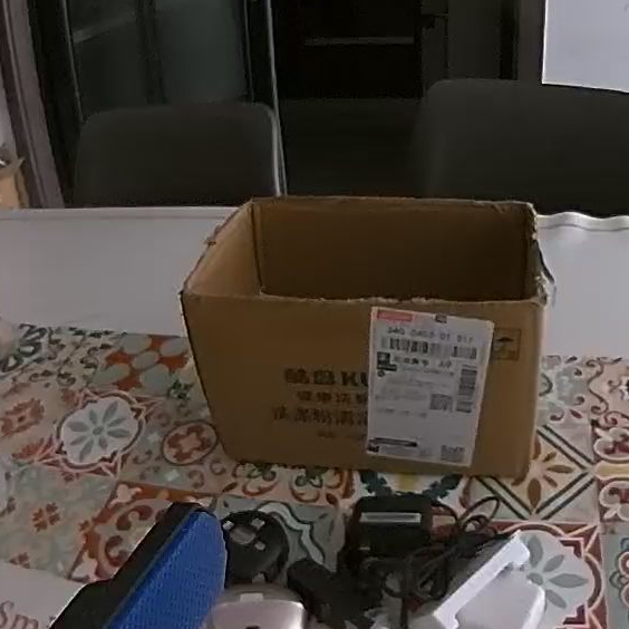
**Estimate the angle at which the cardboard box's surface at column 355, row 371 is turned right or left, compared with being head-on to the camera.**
left by 14°

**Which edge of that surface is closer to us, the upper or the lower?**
the upper edge

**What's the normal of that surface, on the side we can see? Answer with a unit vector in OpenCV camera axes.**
(-0.24, 0.55, -0.80)

